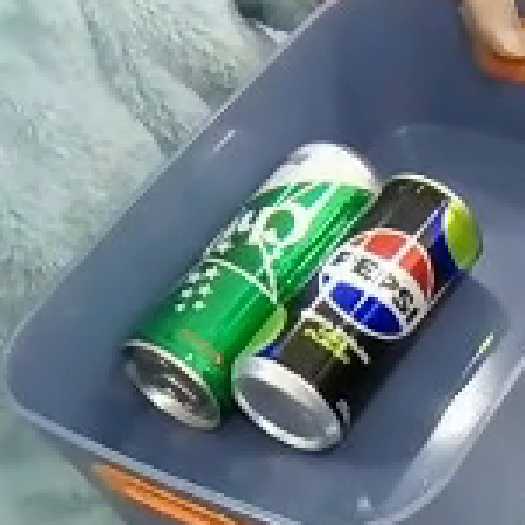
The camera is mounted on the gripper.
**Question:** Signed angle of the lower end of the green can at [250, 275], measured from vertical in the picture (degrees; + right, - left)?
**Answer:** -39

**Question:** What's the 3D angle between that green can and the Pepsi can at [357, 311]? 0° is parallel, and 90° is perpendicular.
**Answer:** 3 deg.

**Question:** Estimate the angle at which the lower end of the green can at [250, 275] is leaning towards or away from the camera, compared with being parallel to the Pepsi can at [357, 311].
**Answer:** 2 deg towards the camera.

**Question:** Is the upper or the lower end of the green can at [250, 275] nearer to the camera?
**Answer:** The lower end.

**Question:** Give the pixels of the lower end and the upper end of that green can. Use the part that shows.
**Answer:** [150, 403] and [353, 151]

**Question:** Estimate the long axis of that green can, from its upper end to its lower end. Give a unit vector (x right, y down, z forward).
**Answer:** (-0.56, 0.71, -0.43)

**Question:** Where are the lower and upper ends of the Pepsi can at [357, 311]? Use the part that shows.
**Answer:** [262, 431] and [454, 193]

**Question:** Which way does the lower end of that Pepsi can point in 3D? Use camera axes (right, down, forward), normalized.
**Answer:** (-0.59, 0.71, -0.40)

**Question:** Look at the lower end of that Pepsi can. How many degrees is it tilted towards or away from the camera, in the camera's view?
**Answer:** 25 deg towards the camera.

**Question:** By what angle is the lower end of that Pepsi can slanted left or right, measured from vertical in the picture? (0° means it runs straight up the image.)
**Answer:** 39 deg left.

